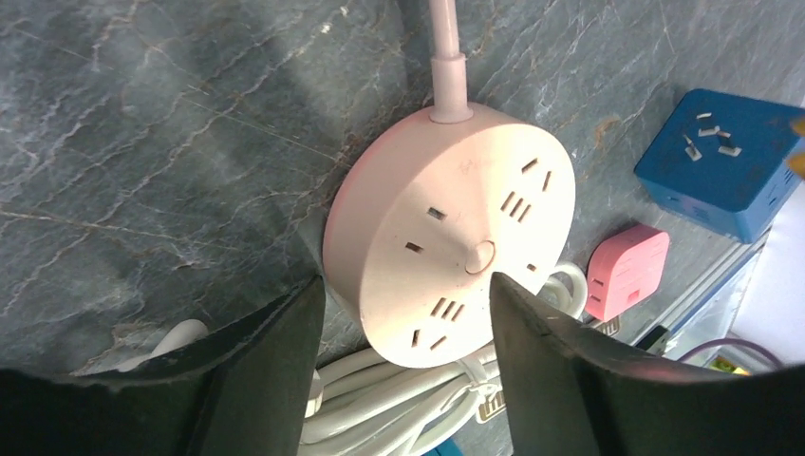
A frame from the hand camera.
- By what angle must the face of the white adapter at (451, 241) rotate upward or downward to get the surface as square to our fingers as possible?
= Turn it down by 19 deg
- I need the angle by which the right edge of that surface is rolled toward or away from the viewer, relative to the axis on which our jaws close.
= Away by 32 deg
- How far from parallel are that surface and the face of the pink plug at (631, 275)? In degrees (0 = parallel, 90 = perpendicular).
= 5 deg
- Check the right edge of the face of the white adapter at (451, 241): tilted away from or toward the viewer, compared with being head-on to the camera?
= Away
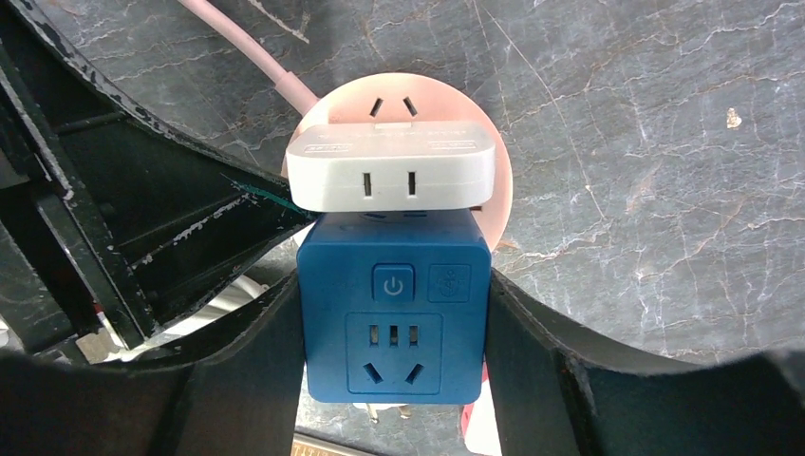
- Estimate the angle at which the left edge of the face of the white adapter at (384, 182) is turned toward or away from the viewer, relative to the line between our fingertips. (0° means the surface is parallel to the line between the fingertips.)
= Away by 2 deg
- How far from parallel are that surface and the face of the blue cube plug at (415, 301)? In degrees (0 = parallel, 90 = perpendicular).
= 4 deg
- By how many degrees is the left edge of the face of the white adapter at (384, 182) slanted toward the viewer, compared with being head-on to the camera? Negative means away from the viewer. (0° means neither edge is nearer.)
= -5
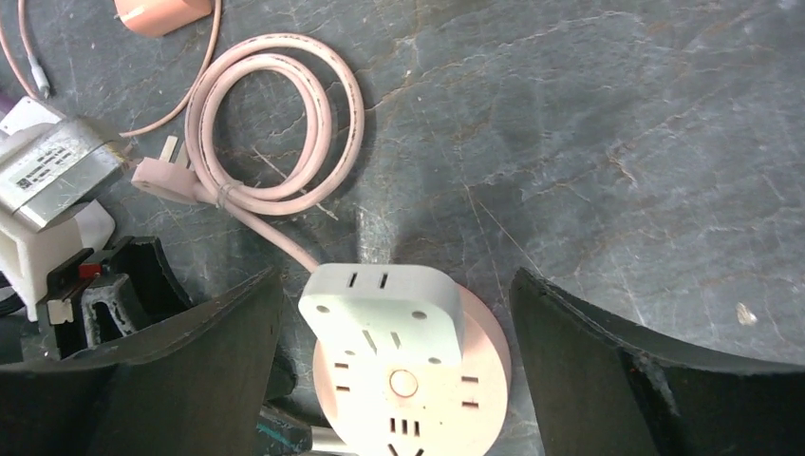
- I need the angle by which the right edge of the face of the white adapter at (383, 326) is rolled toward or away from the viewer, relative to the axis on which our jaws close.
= Toward by 12 deg
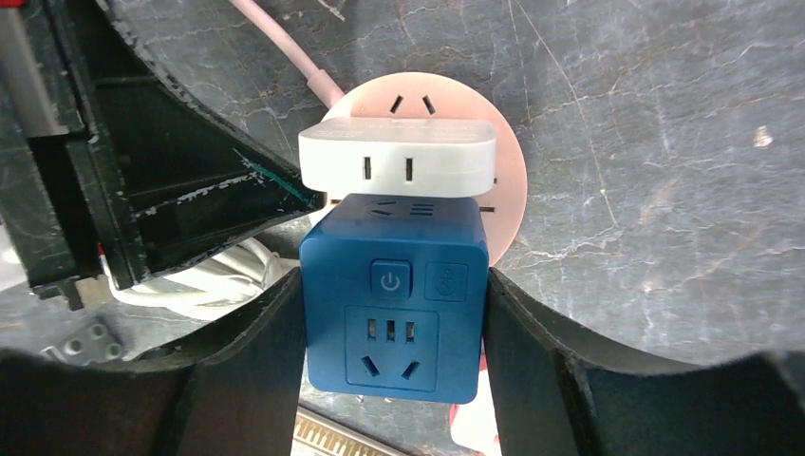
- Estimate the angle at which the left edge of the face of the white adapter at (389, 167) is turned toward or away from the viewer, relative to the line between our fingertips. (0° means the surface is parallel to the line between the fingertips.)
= Away by 8 deg
